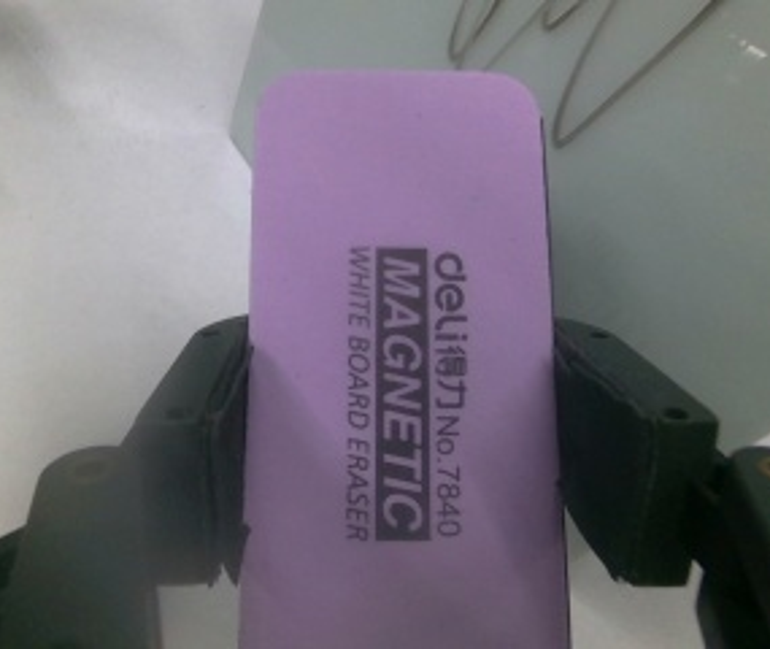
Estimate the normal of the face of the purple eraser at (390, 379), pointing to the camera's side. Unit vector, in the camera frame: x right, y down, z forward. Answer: x=0.05, y=-0.13, z=-0.99
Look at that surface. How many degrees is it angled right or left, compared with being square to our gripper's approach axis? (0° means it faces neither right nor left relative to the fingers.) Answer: 2° left
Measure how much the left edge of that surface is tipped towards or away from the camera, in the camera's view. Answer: 3° towards the camera
